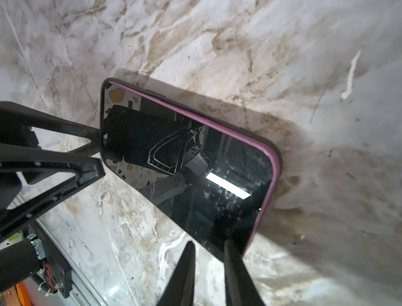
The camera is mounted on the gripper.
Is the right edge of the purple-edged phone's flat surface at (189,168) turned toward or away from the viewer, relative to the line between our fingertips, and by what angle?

toward the viewer by 32°

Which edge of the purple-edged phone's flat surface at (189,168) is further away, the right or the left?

the left edge

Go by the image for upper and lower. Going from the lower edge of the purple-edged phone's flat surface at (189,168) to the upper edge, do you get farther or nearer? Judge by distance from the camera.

nearer

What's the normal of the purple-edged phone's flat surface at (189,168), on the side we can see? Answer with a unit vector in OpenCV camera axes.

[-0.57, 0.18, -0.80]

